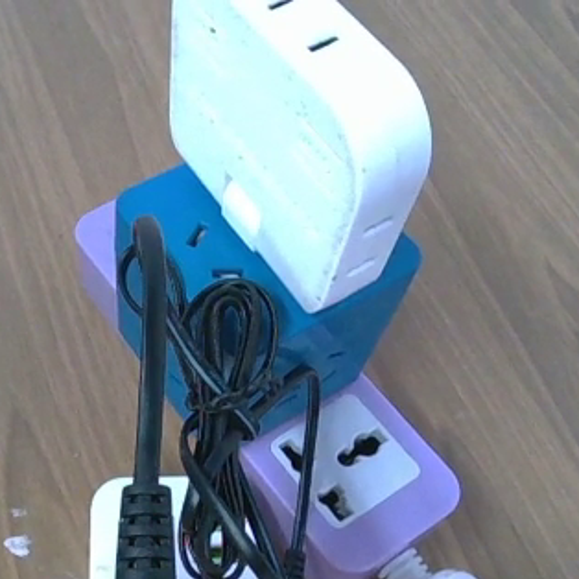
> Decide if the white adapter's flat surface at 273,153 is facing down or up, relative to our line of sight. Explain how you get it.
Normal (right, down, forward): [-0.80, 0.40, -0.44]
Result: Down
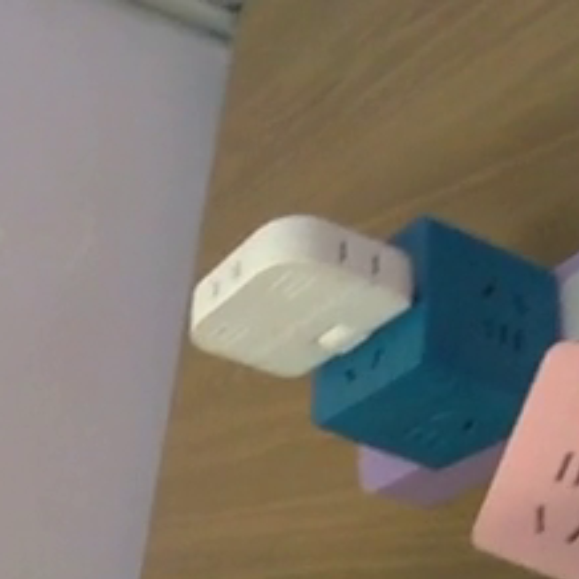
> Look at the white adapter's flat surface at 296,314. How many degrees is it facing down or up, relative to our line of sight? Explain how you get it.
Normal (right, down, forward): [-0.01, 0.85, -0.53]
Result: 59° down
